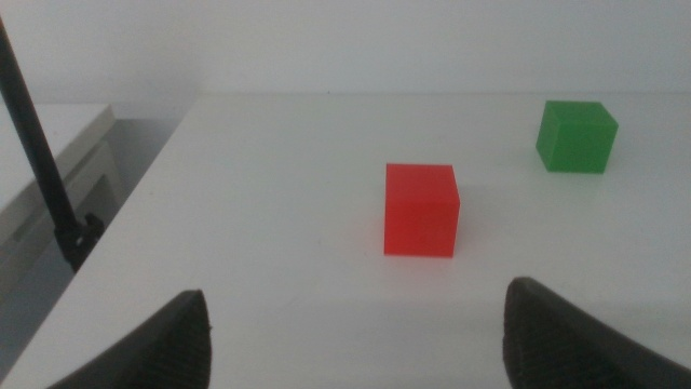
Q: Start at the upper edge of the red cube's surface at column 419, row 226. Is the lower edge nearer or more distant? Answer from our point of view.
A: More distant.
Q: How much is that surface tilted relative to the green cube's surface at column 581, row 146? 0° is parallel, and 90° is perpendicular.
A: 8°.
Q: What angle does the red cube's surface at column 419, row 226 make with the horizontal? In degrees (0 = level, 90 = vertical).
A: 88°.
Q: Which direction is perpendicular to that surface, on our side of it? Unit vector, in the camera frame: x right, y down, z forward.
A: x=-0.07, y=0.57, z=-0.82
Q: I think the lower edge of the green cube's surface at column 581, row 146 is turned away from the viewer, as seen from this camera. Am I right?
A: Yes.
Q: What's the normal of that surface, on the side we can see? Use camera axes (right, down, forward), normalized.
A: x=-0.19, y=0.50, z=-0.84
